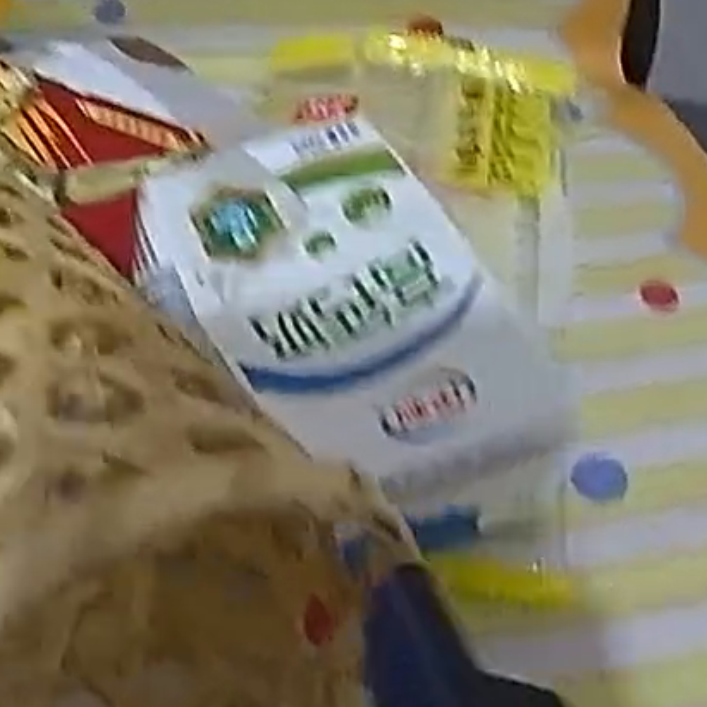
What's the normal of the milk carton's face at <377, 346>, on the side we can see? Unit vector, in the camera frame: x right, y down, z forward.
(-0.06, -0.70, -0.72)
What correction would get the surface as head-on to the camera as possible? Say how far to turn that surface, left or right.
turn it 4° right
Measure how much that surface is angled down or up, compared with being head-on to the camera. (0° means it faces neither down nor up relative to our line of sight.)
45° up
